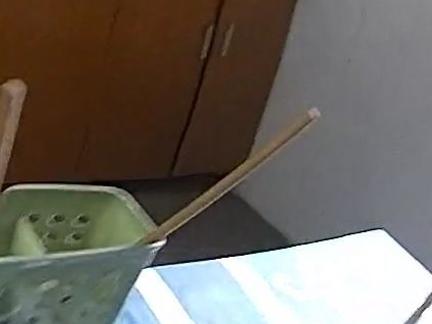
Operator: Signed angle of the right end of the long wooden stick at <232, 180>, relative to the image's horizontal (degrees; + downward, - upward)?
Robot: -38
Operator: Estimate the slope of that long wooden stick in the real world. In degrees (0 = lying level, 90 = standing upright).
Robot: 59 deg
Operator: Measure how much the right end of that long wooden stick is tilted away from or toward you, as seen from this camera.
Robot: 14 deg toward me
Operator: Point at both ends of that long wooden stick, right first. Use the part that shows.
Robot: <318, 109> and <141, 247>
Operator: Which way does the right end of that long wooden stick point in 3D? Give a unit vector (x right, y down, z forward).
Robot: [0.78, -0.57, -0.24]
